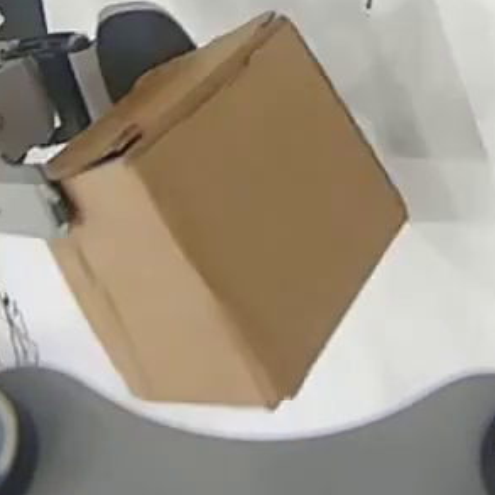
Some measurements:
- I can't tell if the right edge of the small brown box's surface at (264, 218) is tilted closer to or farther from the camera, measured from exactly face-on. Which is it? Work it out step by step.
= Normal (right, down, forward): (0.56, 0.07, -0.82)
Result: farther from the camera
